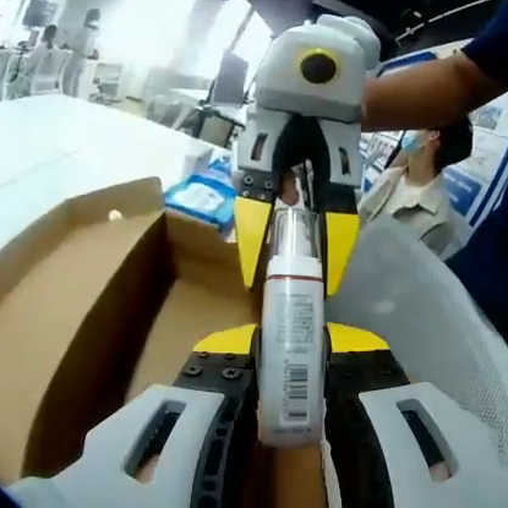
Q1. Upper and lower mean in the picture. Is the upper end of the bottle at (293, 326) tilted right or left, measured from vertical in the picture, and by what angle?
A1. Right by 2 degrees.

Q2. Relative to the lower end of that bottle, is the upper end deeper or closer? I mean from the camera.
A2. Deeper.

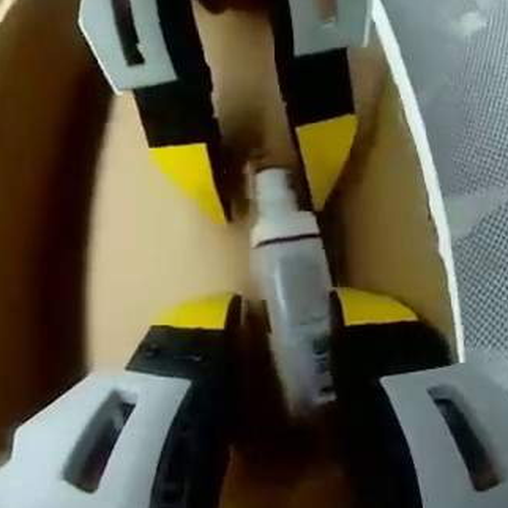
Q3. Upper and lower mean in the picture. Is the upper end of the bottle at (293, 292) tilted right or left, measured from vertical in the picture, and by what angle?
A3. Left by 9 degrees.

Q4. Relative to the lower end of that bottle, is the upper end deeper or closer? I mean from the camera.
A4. Deeper.

